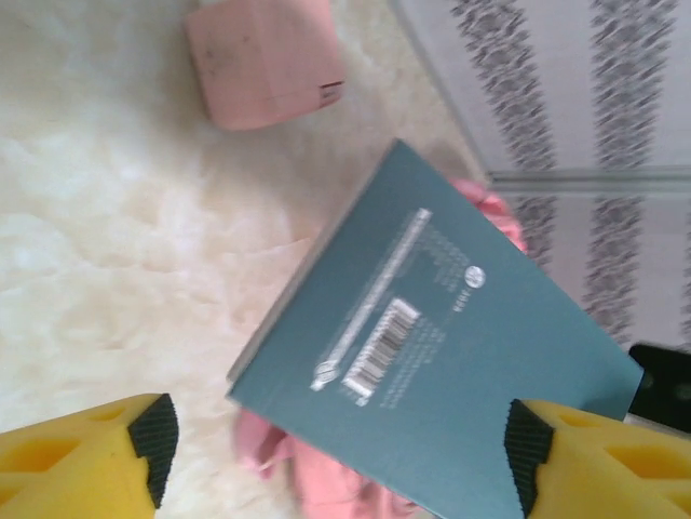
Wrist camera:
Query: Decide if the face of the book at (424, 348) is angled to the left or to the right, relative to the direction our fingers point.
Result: right
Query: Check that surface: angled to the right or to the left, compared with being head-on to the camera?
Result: right
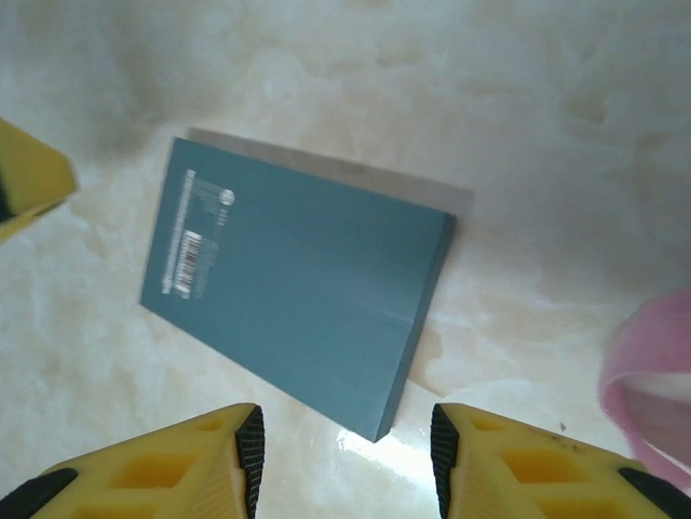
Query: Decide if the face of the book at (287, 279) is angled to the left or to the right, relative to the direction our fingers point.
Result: left
